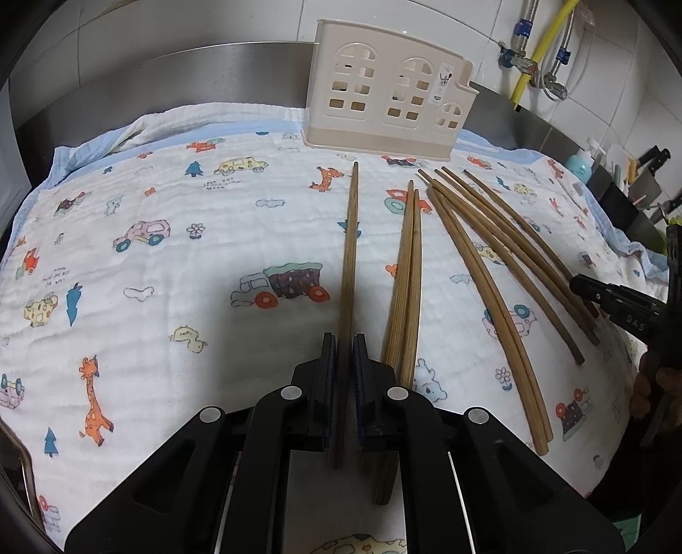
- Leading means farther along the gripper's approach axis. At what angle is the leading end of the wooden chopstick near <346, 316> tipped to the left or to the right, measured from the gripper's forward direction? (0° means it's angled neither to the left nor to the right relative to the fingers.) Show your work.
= Ends: upper <355, 161>; lower <335, 468>
Axis, lower to upper (right, down, forward): (0.07, -0.79, 0.61)
Fingers: (0.00, -0.27, 0.96)
Result: To the right by 5°.
